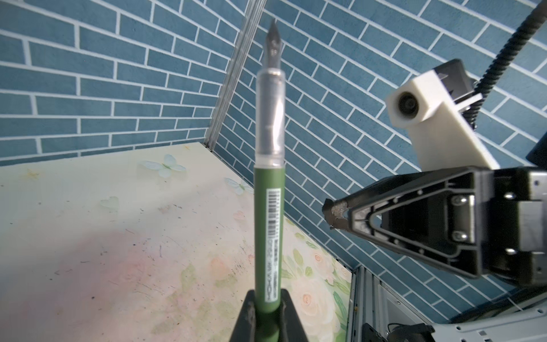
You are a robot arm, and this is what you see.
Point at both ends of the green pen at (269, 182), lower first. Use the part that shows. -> (266, 340) and (271, 20)
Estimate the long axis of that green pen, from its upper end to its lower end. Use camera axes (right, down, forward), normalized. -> [-0.02, 0.99, 0.14]
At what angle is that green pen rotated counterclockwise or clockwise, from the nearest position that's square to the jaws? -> 1 deg CW.
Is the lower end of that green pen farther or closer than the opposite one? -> Farther.
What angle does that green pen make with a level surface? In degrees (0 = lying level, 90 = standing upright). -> 56 deg.
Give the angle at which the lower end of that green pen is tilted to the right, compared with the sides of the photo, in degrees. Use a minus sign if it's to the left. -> -1
